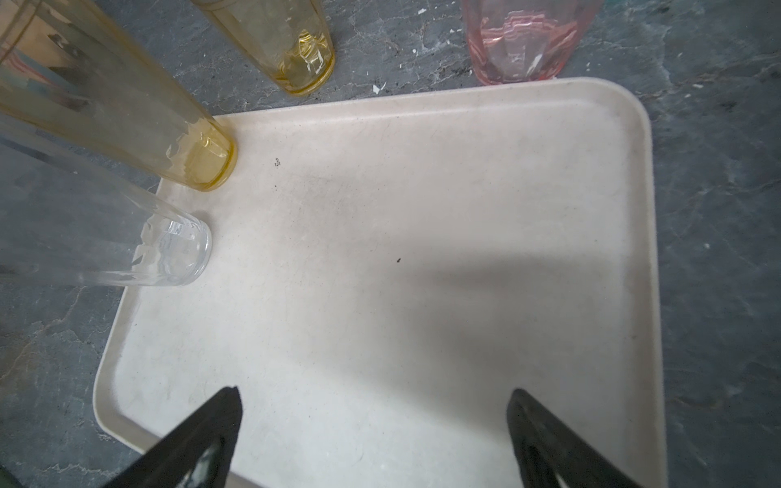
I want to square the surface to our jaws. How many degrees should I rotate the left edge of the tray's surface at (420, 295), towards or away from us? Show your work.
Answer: Normal (right, down, forward): x=-0.27, y=-0.25, z=-0.93
Line between the fingertips: x=1.00, y=0.00, z=0.07
Result: Turn it towards us by 20°.
